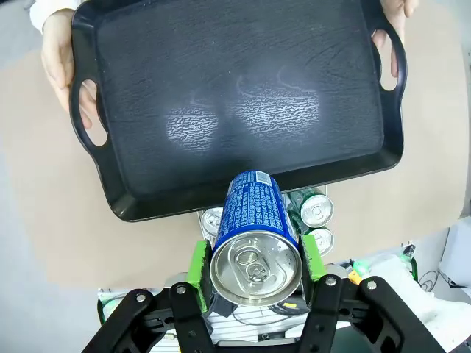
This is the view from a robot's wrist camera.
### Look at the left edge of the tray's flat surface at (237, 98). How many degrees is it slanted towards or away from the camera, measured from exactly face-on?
towards the camera by 1 deg

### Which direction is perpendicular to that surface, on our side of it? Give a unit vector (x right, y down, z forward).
[0.02, 0.31, -0.95]

